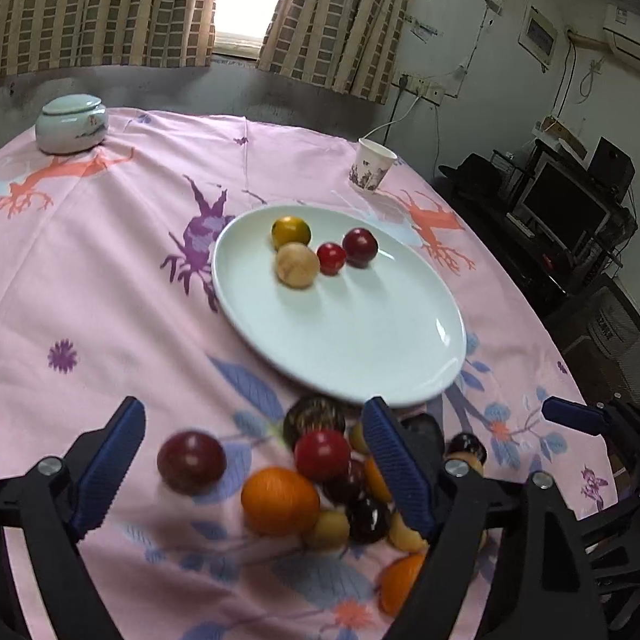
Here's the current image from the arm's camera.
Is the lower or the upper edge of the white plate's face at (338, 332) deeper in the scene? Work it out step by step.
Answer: Normal (right, down, forward): x=0.34, y=-0.65, z=-0.68
Result: upper
